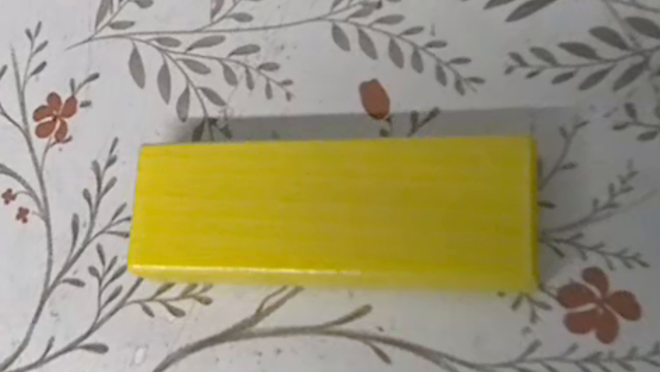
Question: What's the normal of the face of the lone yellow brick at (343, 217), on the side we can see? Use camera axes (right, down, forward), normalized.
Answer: [-0.23, -0.25, -0.94]

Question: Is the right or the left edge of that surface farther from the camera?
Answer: the left edge

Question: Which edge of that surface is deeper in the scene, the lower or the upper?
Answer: the upper edge

